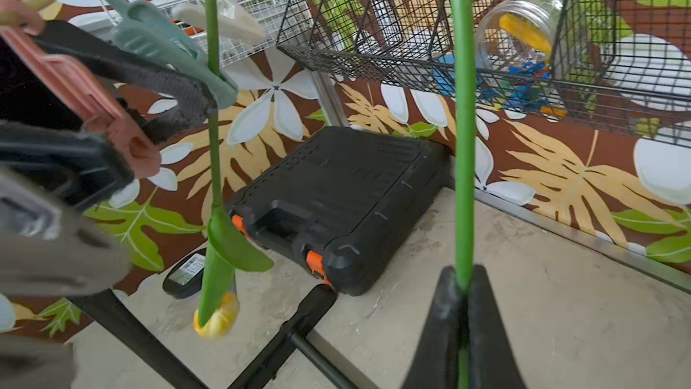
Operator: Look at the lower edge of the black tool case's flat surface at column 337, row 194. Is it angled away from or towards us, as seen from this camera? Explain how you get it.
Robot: Normal (right, down, forward): x=-0.38, y=-0.74, z=-0.56
Result: Towards us.
